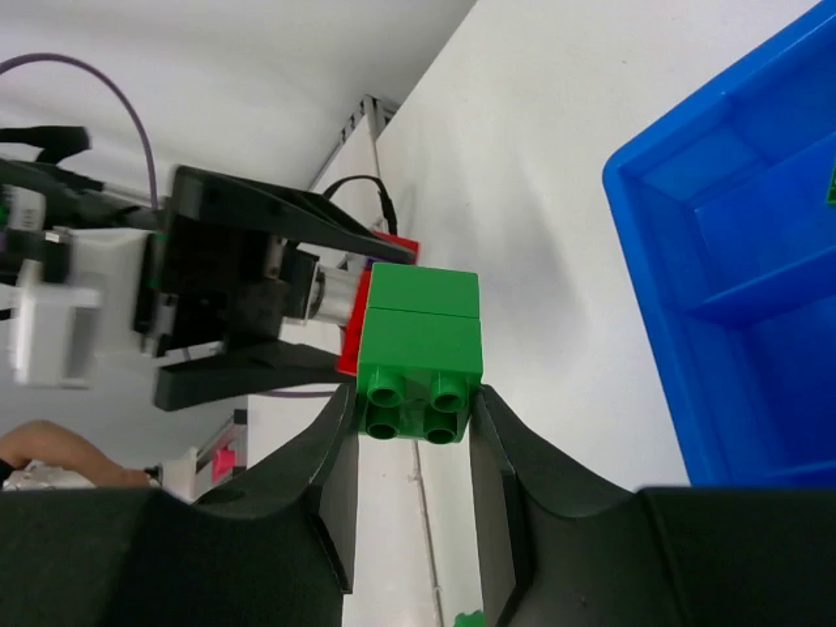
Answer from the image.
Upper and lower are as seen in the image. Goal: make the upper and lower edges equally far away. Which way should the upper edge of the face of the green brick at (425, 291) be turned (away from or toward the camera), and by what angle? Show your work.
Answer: Normal (right, down, forward): x=0.09, y=-0.70, z=-0.71
Result: Turn it toward the camera by 47 degrees
